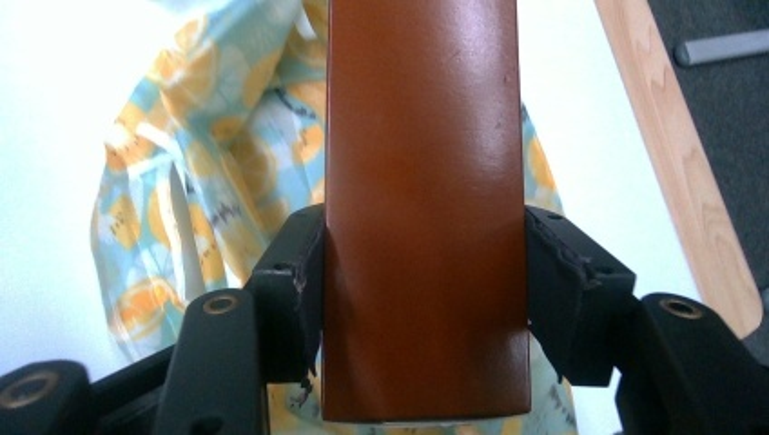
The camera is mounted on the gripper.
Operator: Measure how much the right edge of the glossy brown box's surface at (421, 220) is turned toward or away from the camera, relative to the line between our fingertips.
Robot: Away by 1°
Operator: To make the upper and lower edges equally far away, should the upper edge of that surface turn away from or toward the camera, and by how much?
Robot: Turn it toward the camera by 7°
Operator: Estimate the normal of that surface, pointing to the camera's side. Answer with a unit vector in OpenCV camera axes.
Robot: [0.02, -0.13, -0.99]
